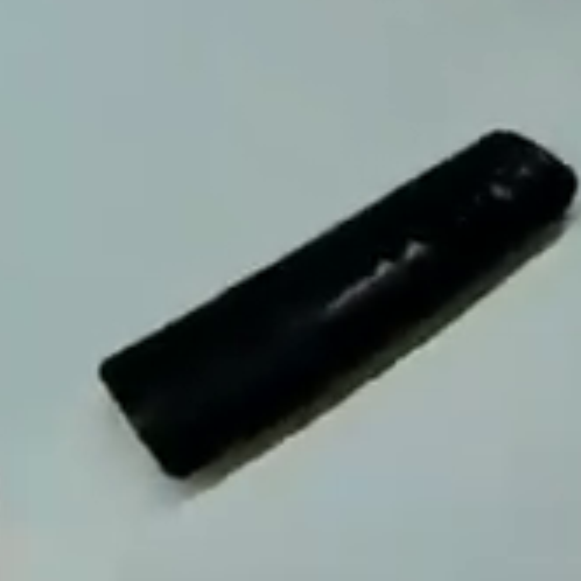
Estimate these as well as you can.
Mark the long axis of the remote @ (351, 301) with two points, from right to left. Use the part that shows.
(562, 154) and (133, 436)
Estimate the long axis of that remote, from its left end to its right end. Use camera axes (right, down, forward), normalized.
[0.81, -0.50, 0.31]
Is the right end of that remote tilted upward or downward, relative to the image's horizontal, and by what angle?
33 deg up.
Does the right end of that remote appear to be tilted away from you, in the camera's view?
Yes.
